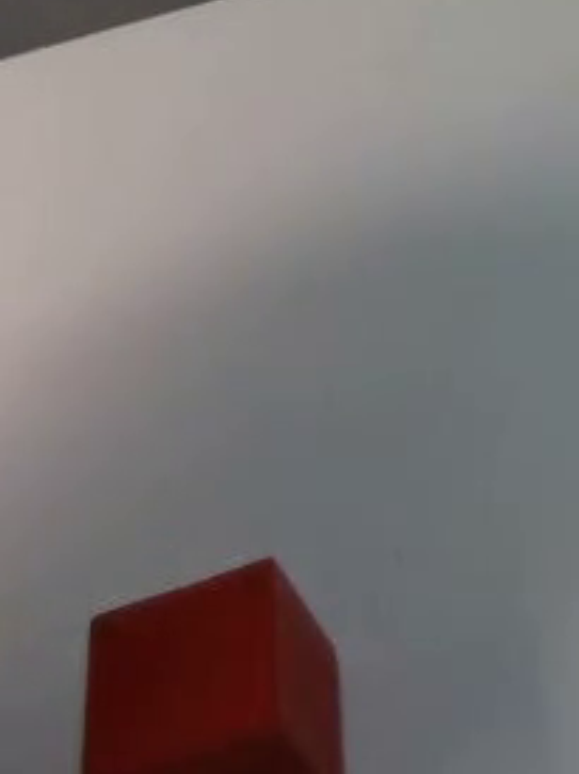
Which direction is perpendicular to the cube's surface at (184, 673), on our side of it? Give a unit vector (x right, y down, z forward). (-0.34, -0.64, -0.69)
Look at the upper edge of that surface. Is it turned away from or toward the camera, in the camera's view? Away.
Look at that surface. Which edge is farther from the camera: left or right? Left.
